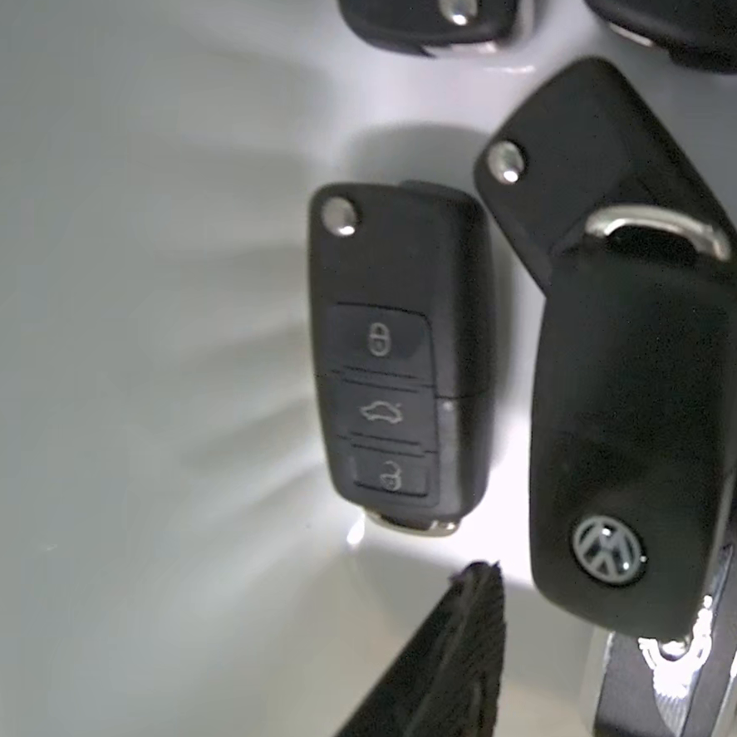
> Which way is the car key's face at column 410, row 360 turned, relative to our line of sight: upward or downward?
Down.
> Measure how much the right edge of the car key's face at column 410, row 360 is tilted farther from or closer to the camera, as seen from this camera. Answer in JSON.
{"direction": "closer", "degrees": 25}
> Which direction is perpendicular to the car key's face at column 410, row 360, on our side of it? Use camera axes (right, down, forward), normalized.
[-0.45, 0.29, -0.84]
